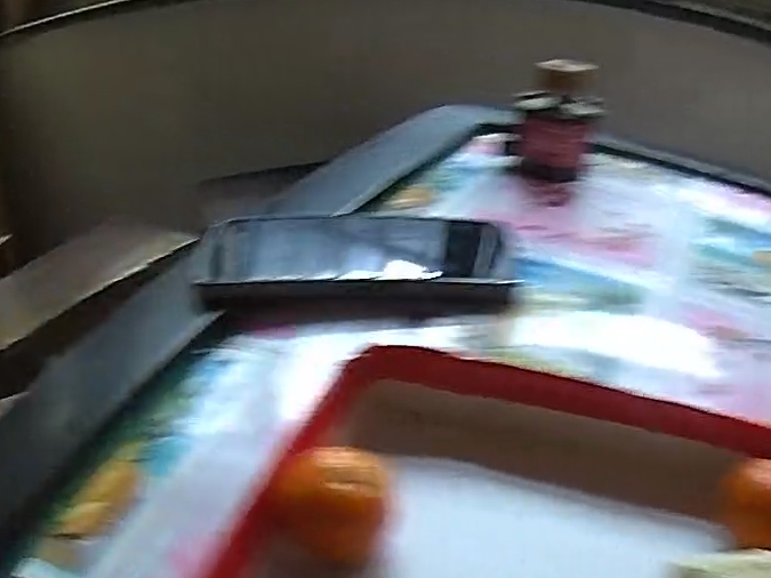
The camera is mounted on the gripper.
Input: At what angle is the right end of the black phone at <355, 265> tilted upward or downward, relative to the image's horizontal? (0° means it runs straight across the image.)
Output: 0°.
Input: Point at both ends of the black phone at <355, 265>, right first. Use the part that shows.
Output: <518, 272> and <192, 270>
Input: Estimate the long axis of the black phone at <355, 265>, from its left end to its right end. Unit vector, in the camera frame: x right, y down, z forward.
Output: x=1.00, y=0.04, z=0.02
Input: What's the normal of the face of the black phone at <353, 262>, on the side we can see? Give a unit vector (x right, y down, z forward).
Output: x=0.05, y=-0.84, z=-0.53
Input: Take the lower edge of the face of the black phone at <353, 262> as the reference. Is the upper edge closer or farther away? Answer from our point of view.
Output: Farther away.
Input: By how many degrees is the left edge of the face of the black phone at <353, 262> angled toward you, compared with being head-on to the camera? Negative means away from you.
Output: 2
